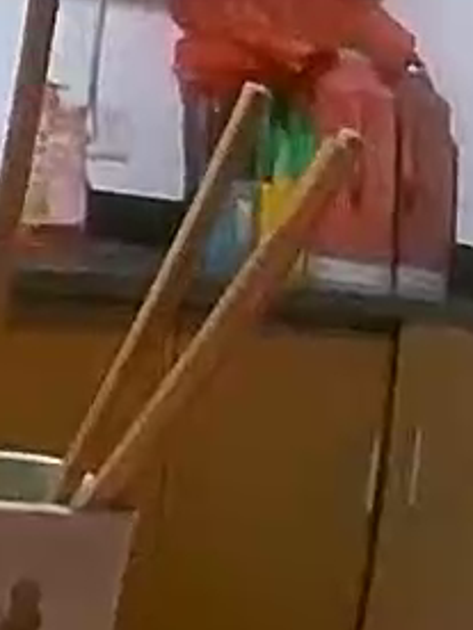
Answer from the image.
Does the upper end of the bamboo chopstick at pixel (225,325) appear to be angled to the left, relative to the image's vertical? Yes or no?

No

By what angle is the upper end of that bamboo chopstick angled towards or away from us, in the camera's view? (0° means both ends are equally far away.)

Towards by 8 deg

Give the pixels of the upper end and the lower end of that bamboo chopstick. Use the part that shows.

(354,135) and (86,511)

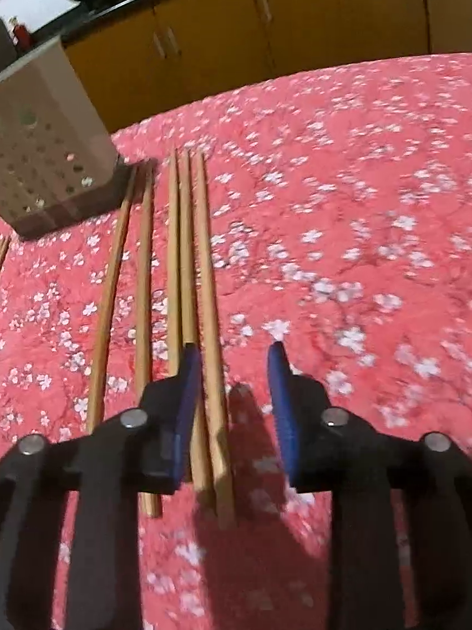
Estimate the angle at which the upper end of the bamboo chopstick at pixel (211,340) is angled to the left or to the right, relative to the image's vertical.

Left by 4 deg

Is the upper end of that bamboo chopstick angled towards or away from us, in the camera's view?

Away

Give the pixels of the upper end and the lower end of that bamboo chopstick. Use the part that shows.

(199,150) and (228,527)

